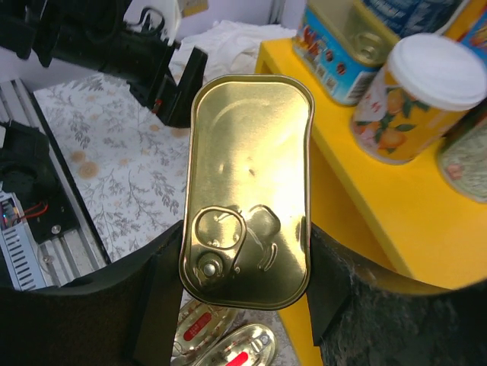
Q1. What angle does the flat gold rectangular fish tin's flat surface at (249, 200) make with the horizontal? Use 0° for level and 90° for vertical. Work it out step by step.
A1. Normal (right, down, forward): [-0.06, -0.23, -0.97]
Up: [0.13, -0.50, -0.86]
Result: 20°

